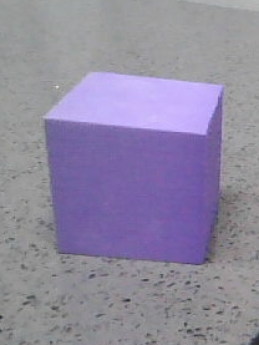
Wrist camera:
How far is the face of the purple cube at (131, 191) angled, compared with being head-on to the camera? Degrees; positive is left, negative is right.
15
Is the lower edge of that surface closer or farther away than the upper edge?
Farther away
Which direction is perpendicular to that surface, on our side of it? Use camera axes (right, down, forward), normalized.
x=-0.24, y=0.41, z=-0.88
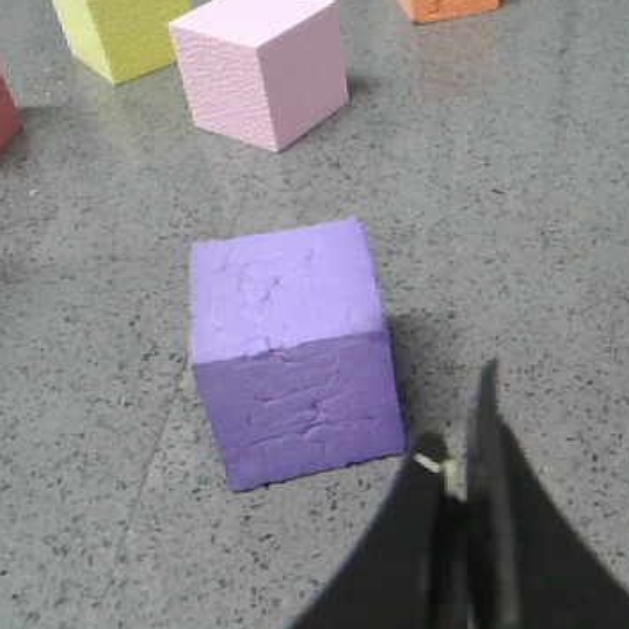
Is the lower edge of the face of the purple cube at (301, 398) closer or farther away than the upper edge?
Farther away
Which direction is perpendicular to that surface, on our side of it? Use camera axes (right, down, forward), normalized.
x=0.11, y=0.63, z=-0.77
